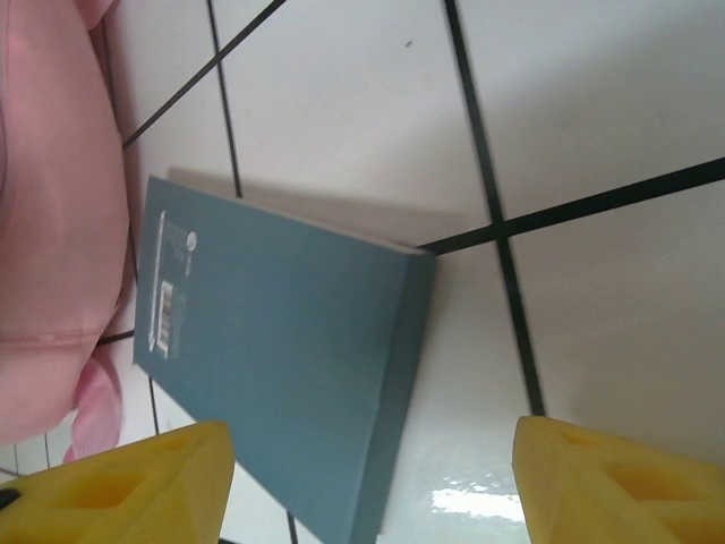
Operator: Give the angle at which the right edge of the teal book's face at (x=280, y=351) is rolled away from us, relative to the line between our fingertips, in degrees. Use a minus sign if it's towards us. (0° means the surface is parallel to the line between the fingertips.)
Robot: -39
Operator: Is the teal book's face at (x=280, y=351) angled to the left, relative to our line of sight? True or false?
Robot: true
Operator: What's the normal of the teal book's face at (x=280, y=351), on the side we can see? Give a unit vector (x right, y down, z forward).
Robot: (-0.64, 0.04, -0.77)
